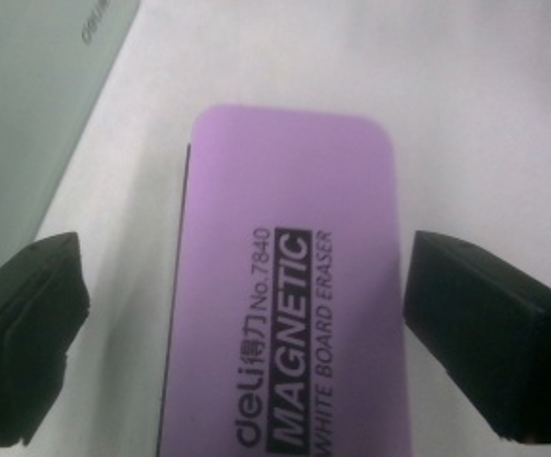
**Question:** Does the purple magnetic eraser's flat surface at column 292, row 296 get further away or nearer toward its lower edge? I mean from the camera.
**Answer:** nearer

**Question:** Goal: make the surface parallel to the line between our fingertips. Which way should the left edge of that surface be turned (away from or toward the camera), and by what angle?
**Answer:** turn it 3° away from the camera

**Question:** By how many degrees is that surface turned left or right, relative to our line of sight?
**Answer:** 15° right

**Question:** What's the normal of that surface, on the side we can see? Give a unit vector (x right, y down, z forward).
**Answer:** (0.22, -0.30, -0.93)

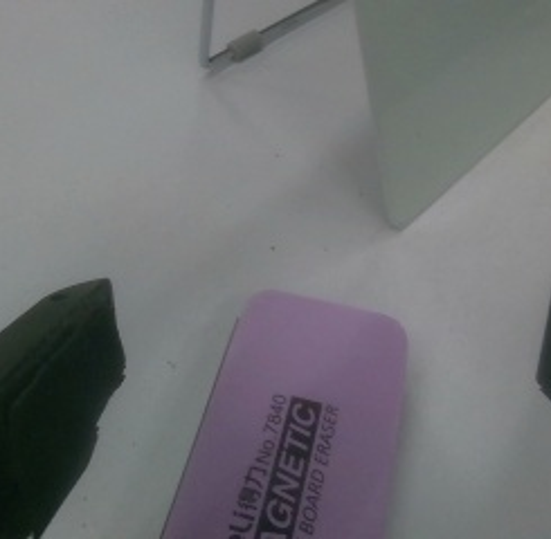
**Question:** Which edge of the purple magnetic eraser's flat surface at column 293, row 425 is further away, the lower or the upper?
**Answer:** the upper edge

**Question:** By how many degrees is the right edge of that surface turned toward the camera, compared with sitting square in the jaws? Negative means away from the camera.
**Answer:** -2

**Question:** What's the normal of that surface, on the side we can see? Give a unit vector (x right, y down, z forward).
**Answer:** (0.02, -0.54, -0.84)

